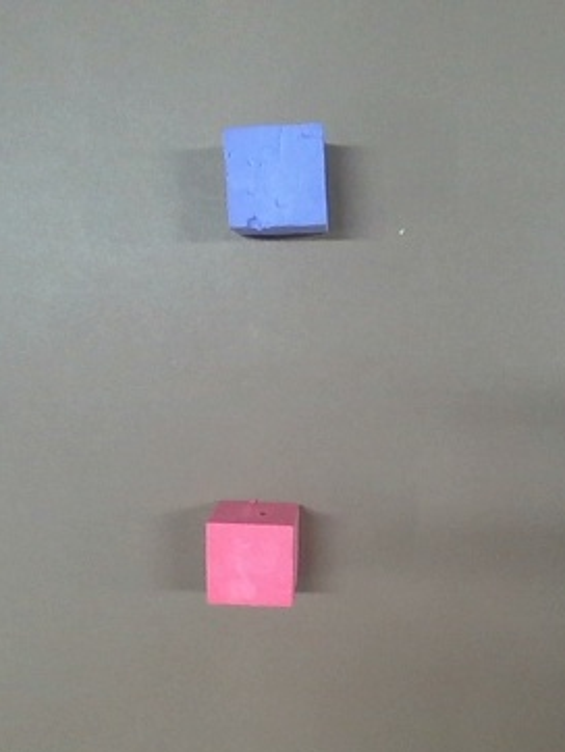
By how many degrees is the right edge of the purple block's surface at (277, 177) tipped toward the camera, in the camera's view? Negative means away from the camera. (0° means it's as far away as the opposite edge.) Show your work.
Normal (right, down, forward): x=-0.05, y=0.12, z=-0.99
Result: 3
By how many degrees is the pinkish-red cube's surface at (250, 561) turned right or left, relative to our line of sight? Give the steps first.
Normal (right, down, forward): x=-0.11, y=0.10, z=-0.99
Result: 9 deg left.
